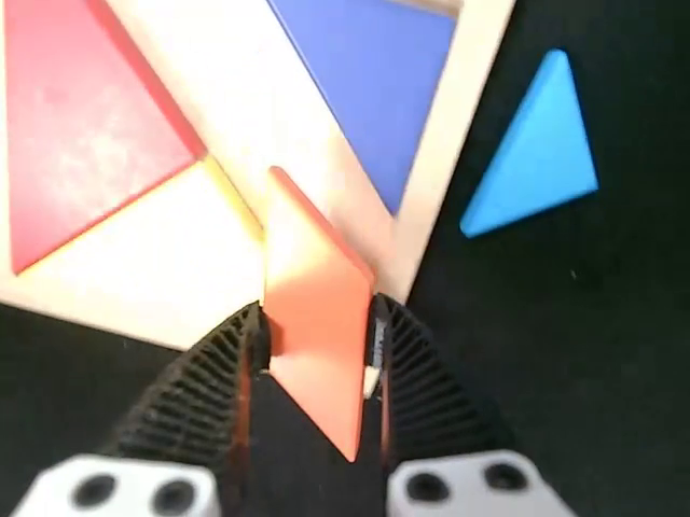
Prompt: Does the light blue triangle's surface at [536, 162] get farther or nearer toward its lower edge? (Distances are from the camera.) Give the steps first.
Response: Normal (right, down, forward): x=-0.08, y=0.42, z=-0.91
Result: Farther.

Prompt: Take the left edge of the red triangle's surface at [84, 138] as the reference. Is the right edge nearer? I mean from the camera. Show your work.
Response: Normal (right, down, forward): x=-0.08, y=0.41, z=-0.91
Result: Yes.

